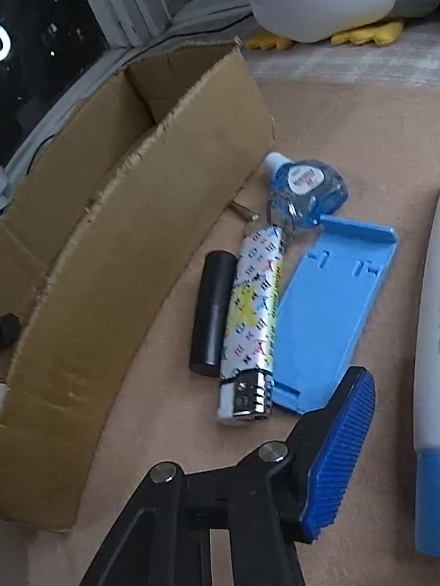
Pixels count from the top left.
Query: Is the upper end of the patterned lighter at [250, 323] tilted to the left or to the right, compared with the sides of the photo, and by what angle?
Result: 6 deg right
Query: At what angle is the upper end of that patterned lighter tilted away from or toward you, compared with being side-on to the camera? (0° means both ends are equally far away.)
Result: 29 deg away
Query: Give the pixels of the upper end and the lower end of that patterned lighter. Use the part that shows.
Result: [266, 223] and [244, 424]
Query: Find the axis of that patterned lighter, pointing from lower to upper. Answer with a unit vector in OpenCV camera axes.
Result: [0.18, -0.84, 0.51]
